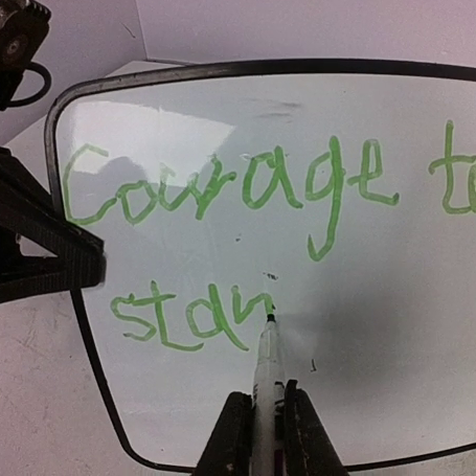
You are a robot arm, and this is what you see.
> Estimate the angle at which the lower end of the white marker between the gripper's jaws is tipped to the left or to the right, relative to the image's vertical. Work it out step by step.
Ends: lower column 266, row 475; upper column 270, row 314
Result: 1° left
